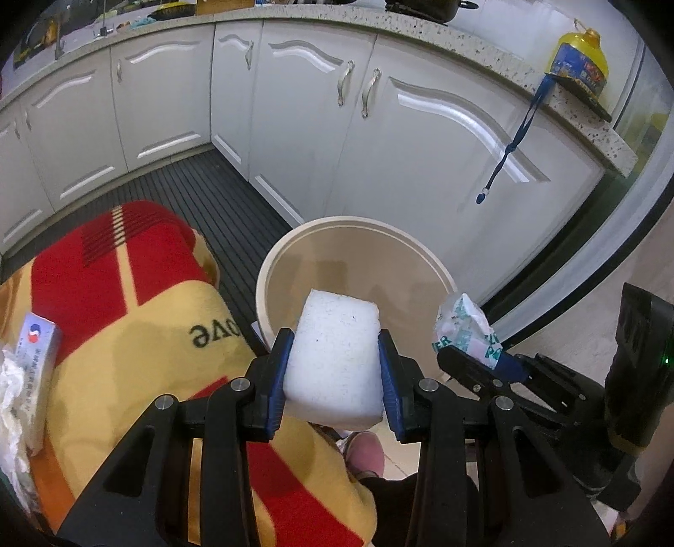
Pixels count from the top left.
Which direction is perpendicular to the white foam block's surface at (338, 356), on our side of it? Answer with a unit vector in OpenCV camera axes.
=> [0.22, -0.68, -0.70]
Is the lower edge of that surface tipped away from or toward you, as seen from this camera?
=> Toward me
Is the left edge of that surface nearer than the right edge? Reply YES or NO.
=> YES
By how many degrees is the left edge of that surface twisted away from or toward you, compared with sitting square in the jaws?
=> 11 degrees toward me
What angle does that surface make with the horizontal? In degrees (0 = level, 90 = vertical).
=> 8 degrees
